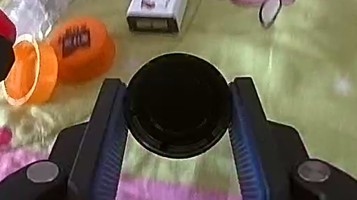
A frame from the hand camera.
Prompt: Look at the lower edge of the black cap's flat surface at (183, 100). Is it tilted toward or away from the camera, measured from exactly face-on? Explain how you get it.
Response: Normal (right, down, forward): [-0.09, 0.29, -0.95]
Result: away

